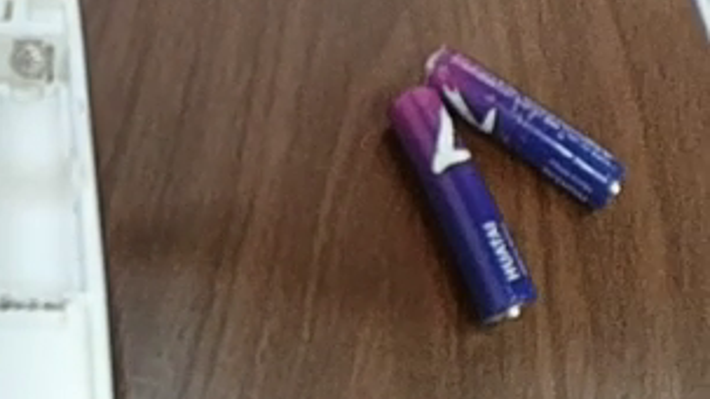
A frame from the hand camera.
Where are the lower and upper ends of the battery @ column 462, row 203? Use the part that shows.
column 514, row 316 and column 405, row 92
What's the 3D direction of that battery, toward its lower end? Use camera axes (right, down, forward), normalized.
[0.39, 0.84, -0.39]
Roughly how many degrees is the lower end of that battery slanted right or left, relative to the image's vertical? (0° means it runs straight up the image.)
26 degrees right
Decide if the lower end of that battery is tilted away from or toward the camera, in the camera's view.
toward
